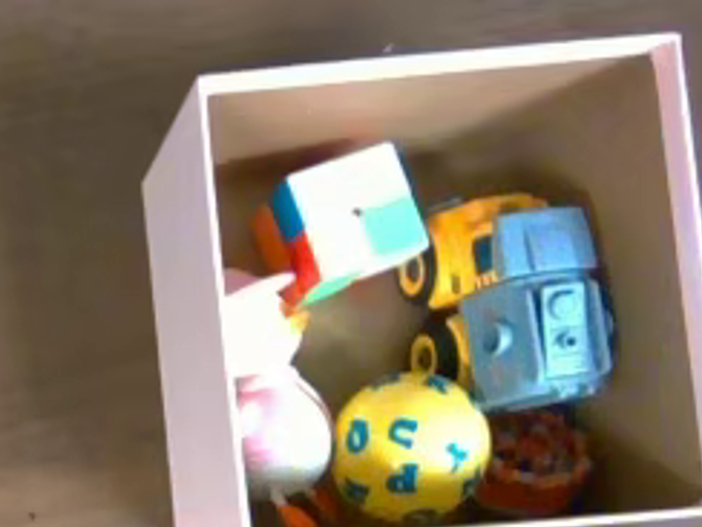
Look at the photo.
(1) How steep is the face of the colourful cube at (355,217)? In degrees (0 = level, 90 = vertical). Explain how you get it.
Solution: Normal (right, down, forward): x=0.39, y=-0.29, z=-0.87
Up: x=0.38, y=-0.29, z=-0.88
Result: 1°.
